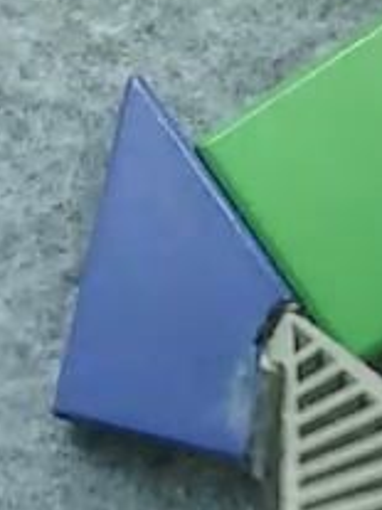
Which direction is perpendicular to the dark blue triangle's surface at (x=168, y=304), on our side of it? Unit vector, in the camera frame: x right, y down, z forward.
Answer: [-0.11, -0.11, -0.99]
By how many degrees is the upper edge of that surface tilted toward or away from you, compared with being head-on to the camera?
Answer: Away by 4°
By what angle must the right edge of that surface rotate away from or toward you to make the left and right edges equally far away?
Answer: Turn it away from me by 8°
